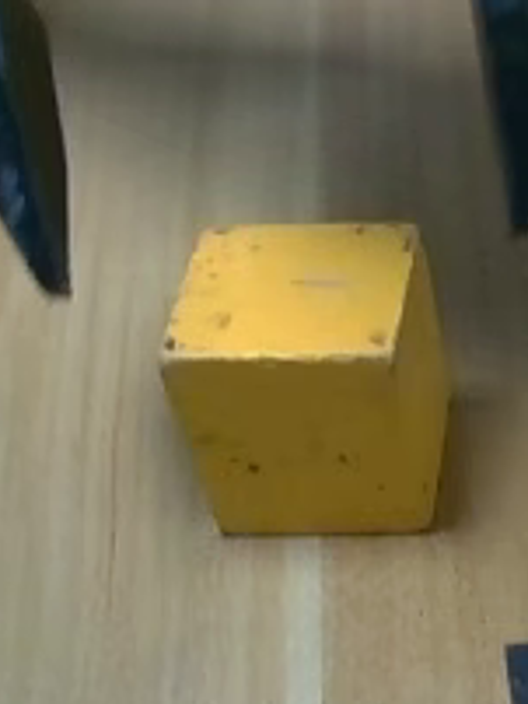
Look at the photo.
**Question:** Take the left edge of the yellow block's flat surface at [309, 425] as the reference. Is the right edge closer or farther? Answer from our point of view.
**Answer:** closer

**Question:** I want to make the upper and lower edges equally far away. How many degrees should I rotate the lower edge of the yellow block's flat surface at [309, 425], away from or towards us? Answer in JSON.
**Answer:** {"turn": "towards", "degrees": 36}

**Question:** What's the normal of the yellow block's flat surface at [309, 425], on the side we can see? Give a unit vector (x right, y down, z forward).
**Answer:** [-0.15, 0.55, -0.82]

